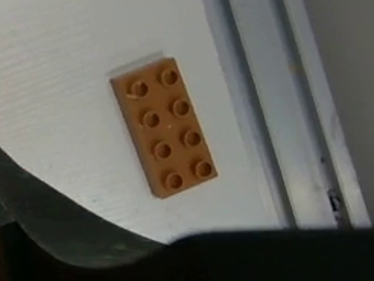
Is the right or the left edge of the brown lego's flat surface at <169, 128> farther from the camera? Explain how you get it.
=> Normal (right, down, forward): x=0.50, y=0.08, z=-0.86
Result: right
